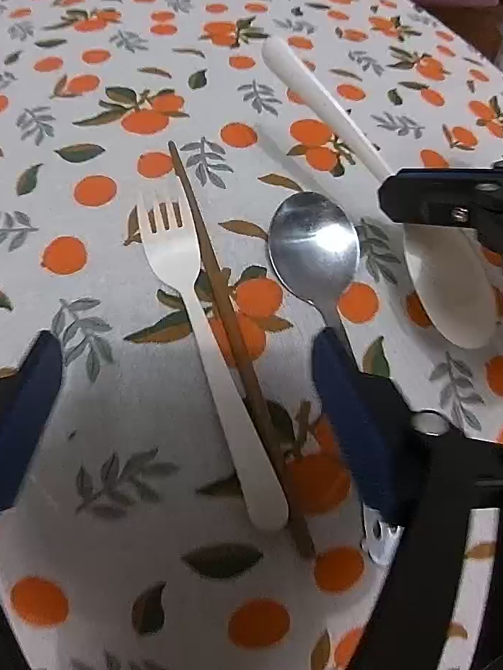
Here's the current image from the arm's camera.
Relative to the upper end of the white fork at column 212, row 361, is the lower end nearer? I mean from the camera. Yes.
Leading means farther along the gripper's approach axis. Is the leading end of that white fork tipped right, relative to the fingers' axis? No.
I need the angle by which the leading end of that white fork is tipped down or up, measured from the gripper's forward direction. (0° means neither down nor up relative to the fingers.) 37° up.
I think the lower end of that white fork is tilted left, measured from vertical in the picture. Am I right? No.
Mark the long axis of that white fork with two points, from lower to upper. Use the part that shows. column 276, row 530 and column 149, row 189
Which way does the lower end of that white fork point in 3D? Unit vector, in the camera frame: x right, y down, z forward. [0.37, 0.87, -0.32]
